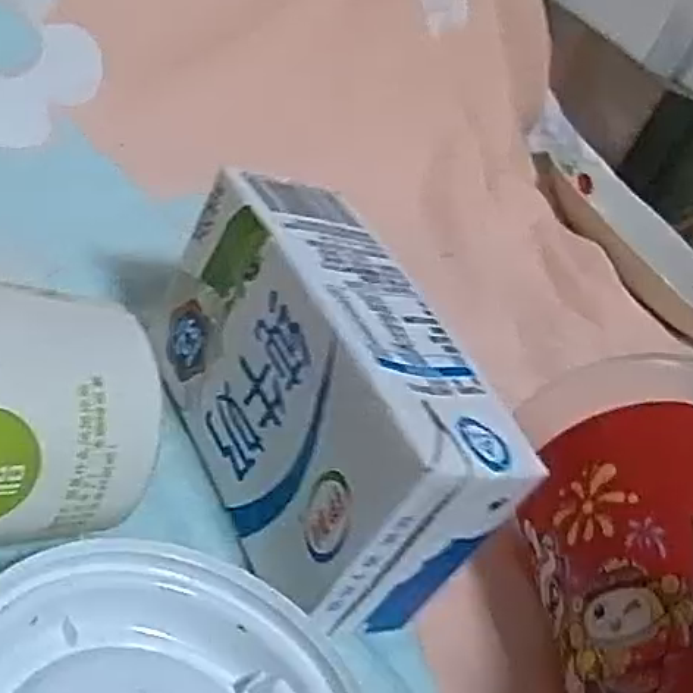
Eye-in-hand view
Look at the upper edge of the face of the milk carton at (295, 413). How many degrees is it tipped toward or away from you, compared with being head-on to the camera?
Away by 3 deg
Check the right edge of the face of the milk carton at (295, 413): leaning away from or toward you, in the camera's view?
Toward
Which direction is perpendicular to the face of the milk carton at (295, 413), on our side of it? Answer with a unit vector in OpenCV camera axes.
(-0.75, -0.07, -0.66)
